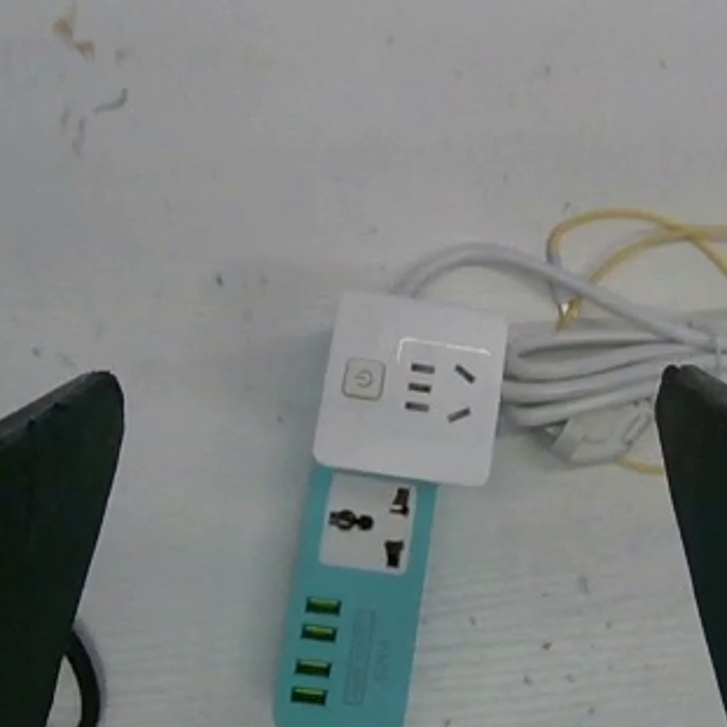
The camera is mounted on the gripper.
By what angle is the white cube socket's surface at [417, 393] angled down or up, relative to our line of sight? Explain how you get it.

Normal (right, down, forward): (0.03, -0.07, -1.00)
Result: Up by 2°

